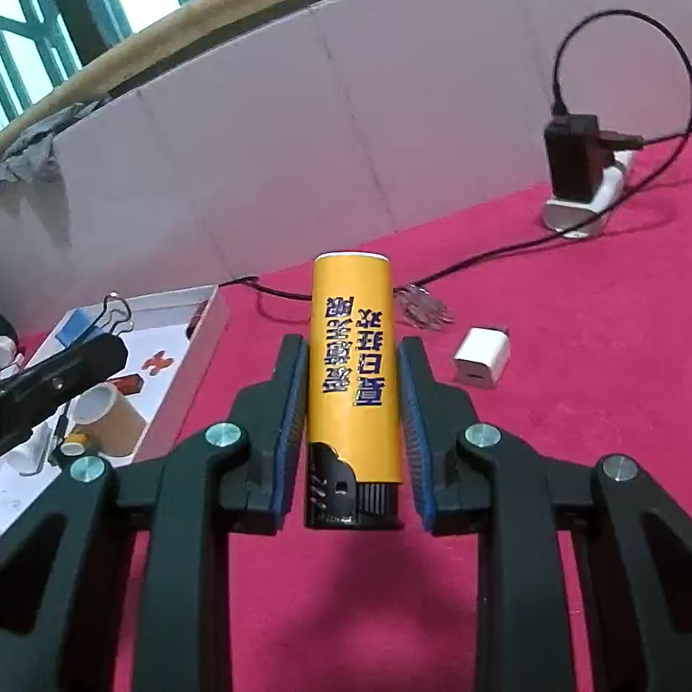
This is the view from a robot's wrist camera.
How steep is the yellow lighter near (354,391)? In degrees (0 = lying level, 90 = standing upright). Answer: 22°
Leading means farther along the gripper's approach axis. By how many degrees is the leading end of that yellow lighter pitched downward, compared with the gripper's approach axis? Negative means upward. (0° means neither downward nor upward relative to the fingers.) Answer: -37
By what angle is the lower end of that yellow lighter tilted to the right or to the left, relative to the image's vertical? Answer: right by 1°
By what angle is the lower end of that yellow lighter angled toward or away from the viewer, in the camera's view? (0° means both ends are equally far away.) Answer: toward by 19°
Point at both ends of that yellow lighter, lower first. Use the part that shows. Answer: (356,529) and (352,252)
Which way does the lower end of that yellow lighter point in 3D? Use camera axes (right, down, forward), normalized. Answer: [0.00, 0.92, -0.40]
